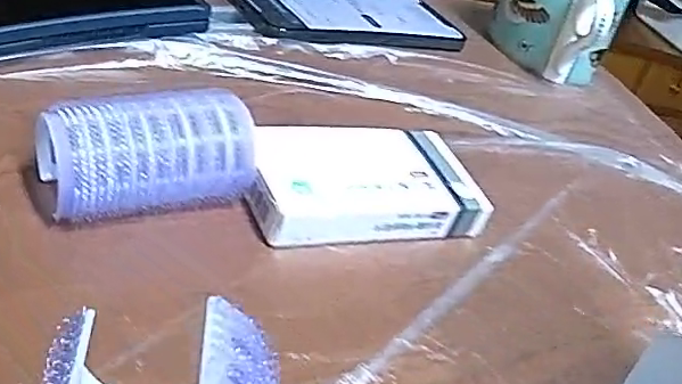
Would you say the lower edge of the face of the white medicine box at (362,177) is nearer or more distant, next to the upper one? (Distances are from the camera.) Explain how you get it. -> Normal (right, down, forward): x=0.31, y=-0.75, z=-0.59
Result: Nearer
